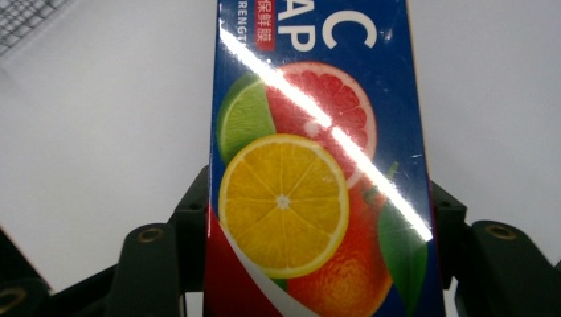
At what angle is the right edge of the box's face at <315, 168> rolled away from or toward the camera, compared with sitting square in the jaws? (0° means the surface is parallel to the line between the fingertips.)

2 degrees toward

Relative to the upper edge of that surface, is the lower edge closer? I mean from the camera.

yes

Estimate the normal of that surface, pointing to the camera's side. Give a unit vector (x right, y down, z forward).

x=-0.02, y=-0.20, z=-0.98

